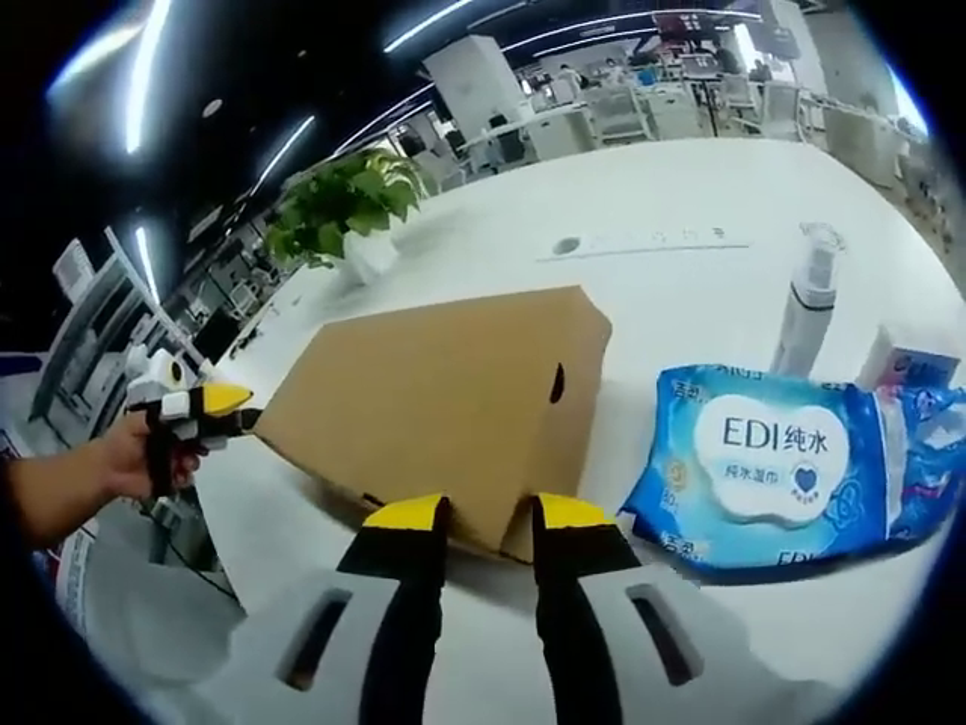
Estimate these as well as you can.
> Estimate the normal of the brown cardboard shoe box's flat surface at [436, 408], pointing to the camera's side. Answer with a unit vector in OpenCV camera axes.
(-0.45, -0.58, -0.68)
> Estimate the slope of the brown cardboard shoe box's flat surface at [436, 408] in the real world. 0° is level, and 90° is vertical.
5°
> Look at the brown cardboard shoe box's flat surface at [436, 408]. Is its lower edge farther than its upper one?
nope
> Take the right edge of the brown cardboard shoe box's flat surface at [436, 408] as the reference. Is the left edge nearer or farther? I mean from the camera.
farther
